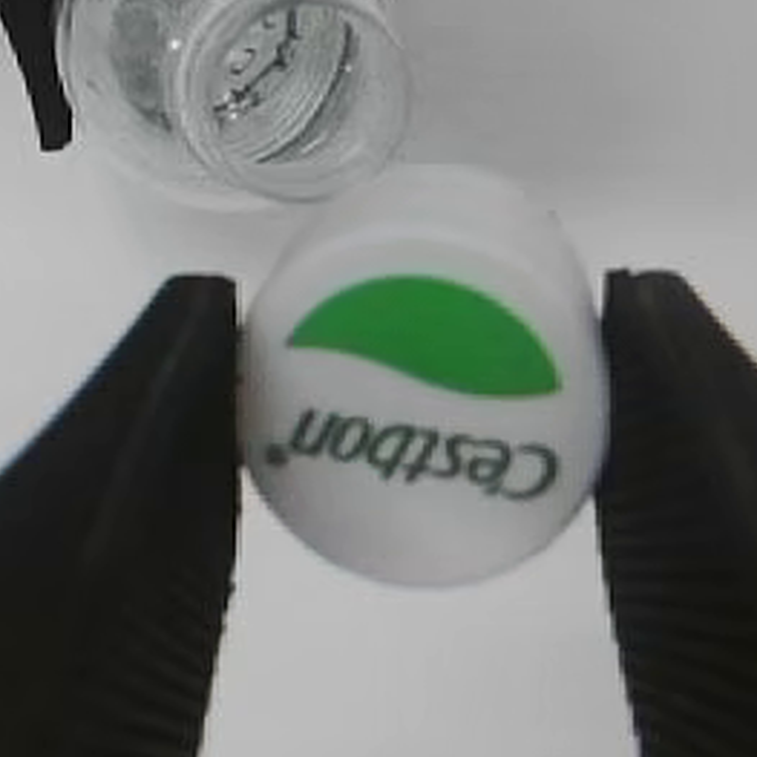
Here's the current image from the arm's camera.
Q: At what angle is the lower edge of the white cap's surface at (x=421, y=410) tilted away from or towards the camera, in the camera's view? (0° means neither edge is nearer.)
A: 24° away
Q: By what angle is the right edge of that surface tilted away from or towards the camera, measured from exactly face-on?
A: 7° towards
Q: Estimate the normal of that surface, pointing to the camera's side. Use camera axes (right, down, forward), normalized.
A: (-0.14, 0.39, -0.91)
